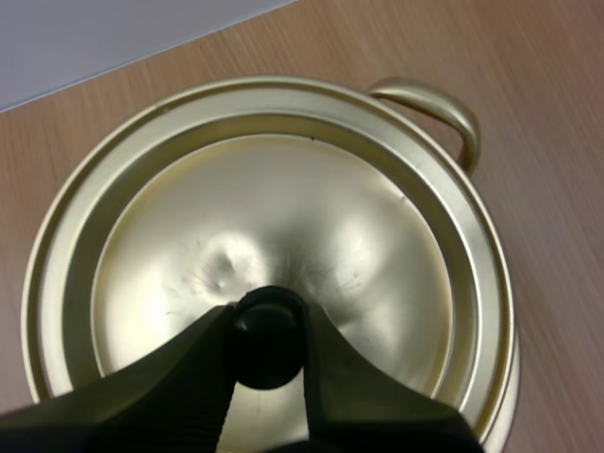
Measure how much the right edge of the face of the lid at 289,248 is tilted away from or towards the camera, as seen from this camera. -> Towards by 5 degrees
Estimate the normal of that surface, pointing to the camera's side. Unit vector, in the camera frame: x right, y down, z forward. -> (-0.05, -0.05, -1.00)
